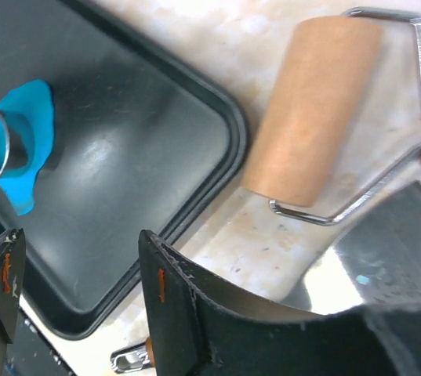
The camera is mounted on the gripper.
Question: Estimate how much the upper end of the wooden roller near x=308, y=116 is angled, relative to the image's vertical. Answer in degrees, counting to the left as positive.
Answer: -22

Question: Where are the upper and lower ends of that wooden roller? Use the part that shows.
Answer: x=349, y=17 and x=275, y=199

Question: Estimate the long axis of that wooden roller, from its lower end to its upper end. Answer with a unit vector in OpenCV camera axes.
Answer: [0.32, -0.94, -0.14]

